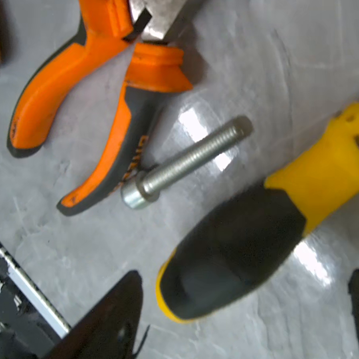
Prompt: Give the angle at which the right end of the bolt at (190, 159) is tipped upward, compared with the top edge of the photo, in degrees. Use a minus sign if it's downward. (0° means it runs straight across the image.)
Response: 33

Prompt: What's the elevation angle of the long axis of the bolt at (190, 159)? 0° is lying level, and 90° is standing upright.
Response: 10°.

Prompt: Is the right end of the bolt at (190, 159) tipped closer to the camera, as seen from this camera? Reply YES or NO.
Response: YES

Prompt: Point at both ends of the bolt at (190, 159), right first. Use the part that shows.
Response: (250, 121) and (123, 202)

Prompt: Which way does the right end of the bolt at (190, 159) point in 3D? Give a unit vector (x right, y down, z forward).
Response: x=0.79, y=-0.46, z=-0.41

